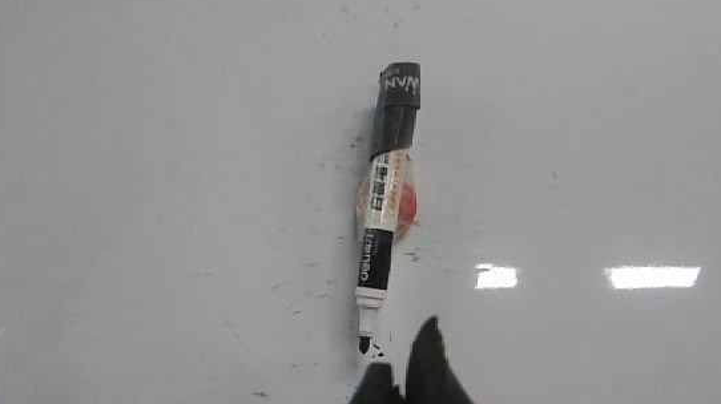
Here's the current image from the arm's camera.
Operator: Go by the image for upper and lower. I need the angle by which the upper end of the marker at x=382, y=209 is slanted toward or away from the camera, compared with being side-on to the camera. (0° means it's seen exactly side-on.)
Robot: away by 7°
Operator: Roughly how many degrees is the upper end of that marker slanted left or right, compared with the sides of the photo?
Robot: right by 9°
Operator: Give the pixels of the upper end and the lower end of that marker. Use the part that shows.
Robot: x=404, y=61 and x=360, y=351
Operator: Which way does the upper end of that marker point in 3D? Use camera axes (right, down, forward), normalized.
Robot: [0.15, -0.98, 0.11]
